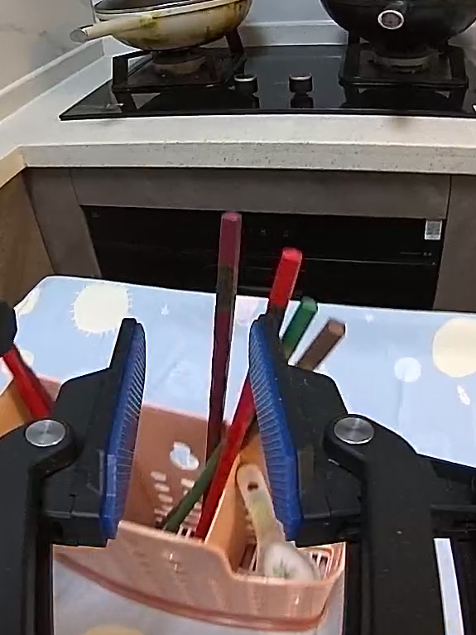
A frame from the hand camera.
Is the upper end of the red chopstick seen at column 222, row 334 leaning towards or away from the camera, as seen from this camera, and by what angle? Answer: 31° towards the camera.
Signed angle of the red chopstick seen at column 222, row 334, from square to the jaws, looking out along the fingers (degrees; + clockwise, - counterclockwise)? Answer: 3
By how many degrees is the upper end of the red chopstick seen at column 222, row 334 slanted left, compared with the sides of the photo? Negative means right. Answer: -5
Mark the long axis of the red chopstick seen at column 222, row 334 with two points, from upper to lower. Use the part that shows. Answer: column 231, row 212 and column 211, row 456
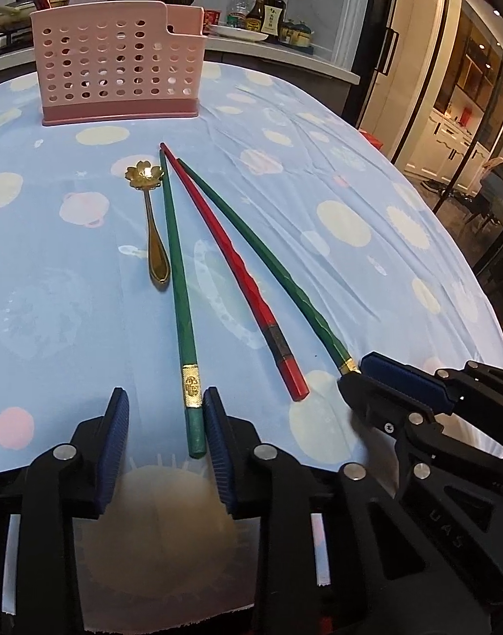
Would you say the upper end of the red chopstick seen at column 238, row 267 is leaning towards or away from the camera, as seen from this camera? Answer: Away from the camera.
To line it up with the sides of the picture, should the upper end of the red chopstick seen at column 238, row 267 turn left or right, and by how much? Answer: Turn it 29° right.
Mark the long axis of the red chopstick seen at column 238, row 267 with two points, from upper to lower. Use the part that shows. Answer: column 161, row 143 and column 302, row 399
